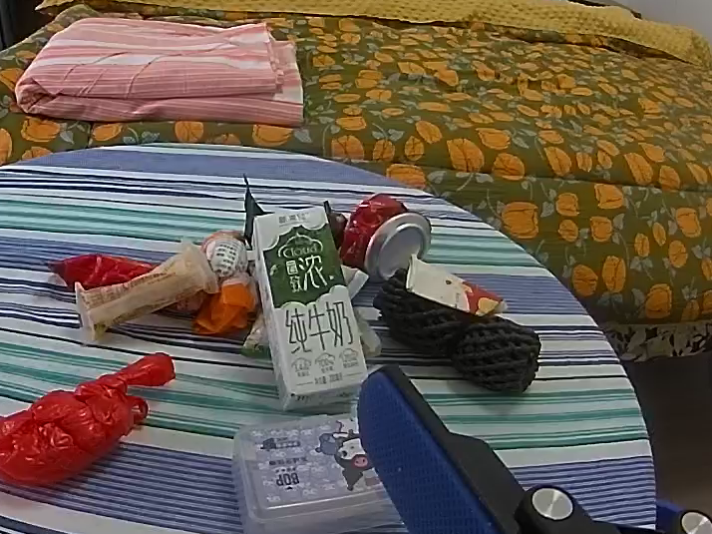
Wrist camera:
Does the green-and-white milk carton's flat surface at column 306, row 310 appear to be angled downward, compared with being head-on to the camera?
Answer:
No.
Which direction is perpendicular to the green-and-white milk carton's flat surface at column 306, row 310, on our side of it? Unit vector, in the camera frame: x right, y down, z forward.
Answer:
(0.14, -0.43, -0.89)
